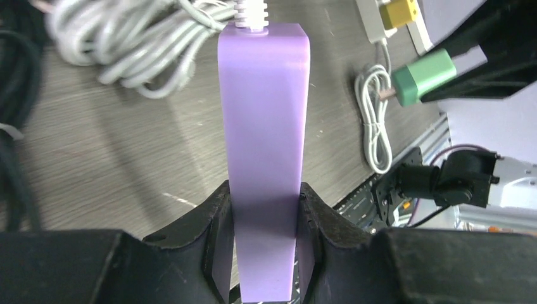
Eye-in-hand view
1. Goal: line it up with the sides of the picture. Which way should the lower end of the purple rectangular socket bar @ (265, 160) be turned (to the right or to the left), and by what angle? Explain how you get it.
Ends: lower (266, 301); upper (263, 23)
Result: turn it 1° to the left
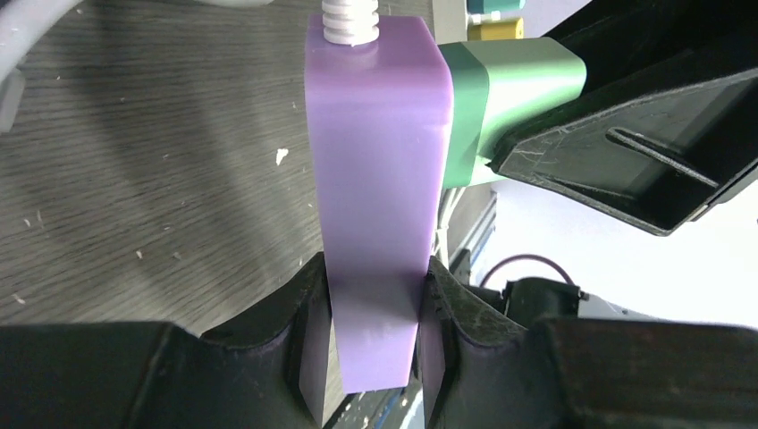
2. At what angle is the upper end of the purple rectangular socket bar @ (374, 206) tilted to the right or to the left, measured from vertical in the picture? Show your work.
Ends: upper (375, 16); lower (373, 393)
Result: 0°
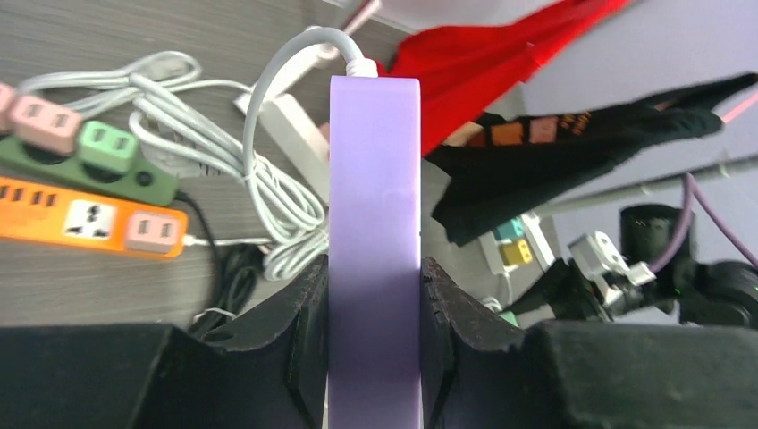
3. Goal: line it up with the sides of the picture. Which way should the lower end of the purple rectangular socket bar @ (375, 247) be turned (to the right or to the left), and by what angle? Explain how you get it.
Ends: lower (374, 428); upper (376, 76)
Result: 0°
